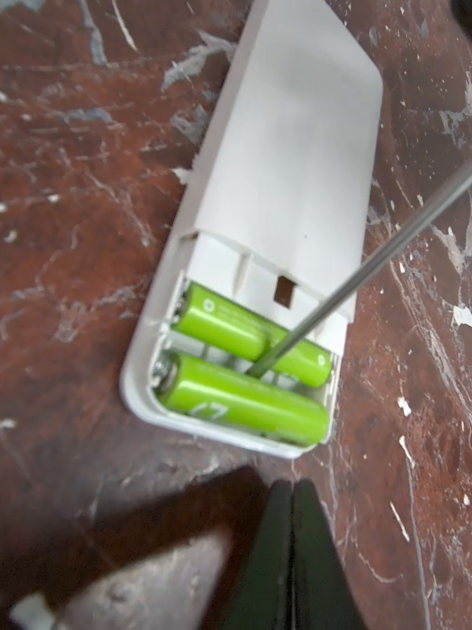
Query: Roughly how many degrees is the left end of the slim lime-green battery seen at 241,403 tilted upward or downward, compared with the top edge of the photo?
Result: Upward by 18 deg
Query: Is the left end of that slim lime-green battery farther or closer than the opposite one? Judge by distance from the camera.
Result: Closer
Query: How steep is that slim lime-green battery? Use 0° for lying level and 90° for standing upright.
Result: 2 deg
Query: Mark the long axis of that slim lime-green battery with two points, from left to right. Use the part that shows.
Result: 154,373 and 327,431
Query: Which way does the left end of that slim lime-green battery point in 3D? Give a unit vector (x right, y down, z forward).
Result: x=-0.81, y=-0.37, z=-0.45
